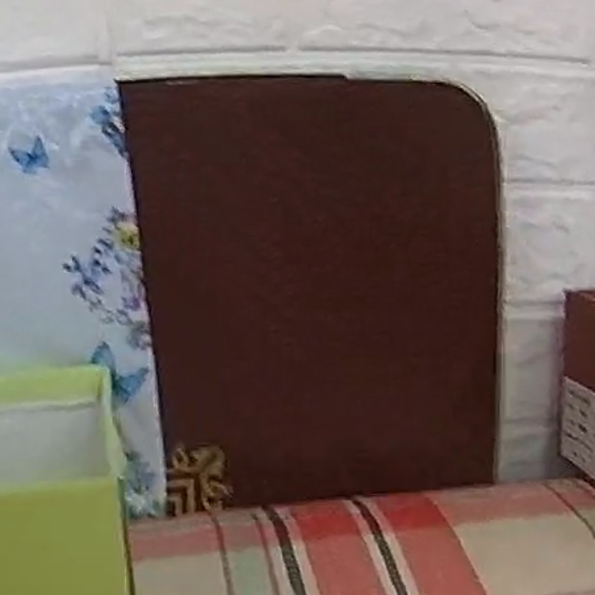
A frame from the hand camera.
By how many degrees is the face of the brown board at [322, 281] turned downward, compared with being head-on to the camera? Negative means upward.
9

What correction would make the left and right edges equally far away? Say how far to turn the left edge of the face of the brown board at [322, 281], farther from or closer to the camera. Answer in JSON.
{"turn": "farther", "degrees": 15}

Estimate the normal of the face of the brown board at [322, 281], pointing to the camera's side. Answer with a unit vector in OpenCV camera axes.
x=0.23, y=0.16, z=-0.96

